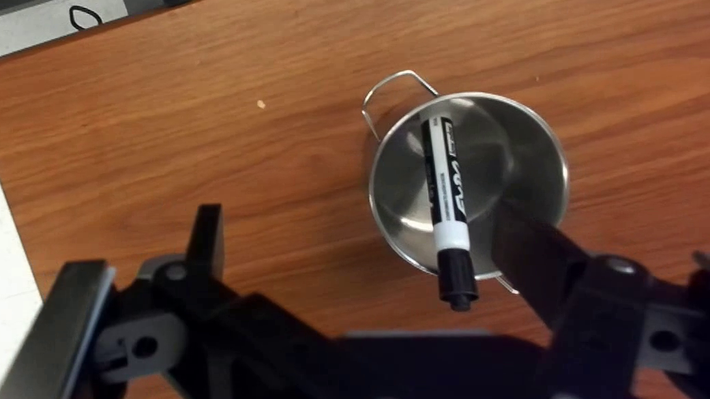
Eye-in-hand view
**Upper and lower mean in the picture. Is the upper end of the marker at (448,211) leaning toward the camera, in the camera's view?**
No

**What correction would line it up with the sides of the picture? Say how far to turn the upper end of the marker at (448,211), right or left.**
Turn it right by 7°

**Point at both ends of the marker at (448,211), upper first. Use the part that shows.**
(436,115) and (461,311)

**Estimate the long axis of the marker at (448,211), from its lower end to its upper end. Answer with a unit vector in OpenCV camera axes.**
(-0.01, -0.89, 0.46)

